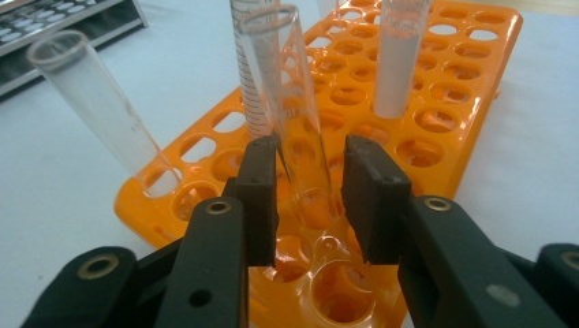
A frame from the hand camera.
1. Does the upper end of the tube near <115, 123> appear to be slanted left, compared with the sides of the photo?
Yep
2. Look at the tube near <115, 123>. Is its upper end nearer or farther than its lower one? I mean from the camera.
Nearer
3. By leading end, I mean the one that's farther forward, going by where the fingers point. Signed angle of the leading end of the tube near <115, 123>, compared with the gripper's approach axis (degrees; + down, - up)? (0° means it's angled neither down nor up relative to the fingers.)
54
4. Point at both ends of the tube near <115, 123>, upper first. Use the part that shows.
<49, 36> and <168, 193>
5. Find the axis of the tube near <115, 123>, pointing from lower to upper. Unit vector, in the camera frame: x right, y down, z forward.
x=-0.06, y=-0.59, z=-0.80
